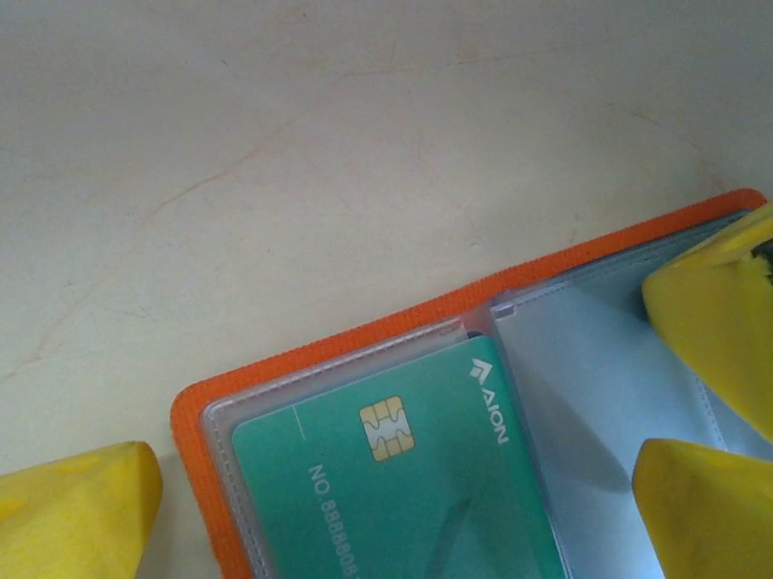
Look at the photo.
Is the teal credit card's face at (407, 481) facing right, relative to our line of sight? Yes.
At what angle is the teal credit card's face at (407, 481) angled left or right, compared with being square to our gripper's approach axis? 9° right.
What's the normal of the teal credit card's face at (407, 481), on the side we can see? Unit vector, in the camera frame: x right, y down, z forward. x=0.12, y=-0.02, z=-0.99
